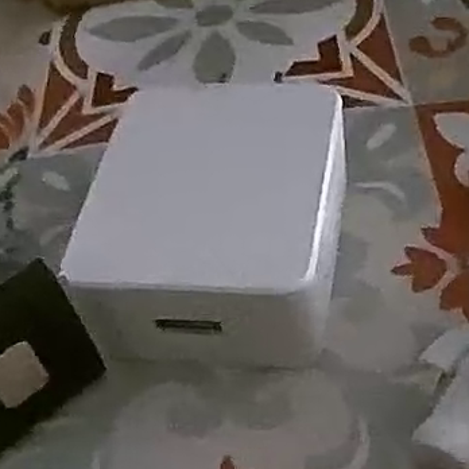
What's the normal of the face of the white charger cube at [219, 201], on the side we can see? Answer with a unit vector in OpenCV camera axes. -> x=-0.15, y=-0.66, z=-0.73
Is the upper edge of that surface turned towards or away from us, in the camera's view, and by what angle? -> Away by 45°
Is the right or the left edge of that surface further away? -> Left
